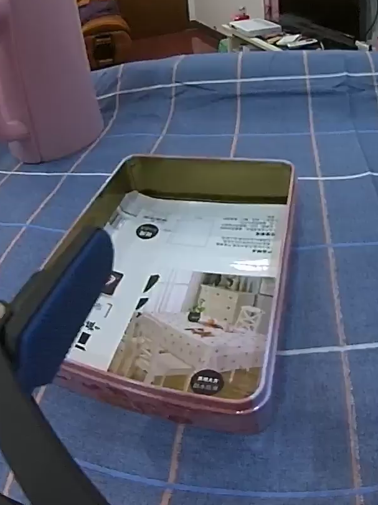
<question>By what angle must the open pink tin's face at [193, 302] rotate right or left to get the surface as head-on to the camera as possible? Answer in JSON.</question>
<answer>{"turn": "right", "degrees": 12}</answer>
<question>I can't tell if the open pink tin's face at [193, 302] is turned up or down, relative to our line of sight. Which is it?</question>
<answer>Up.</answer>
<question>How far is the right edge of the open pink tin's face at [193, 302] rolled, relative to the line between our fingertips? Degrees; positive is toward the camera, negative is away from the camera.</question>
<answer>3</answer>
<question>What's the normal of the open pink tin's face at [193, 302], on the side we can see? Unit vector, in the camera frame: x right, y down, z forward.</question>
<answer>[-0.16, -0.70, -0.70]</answer>
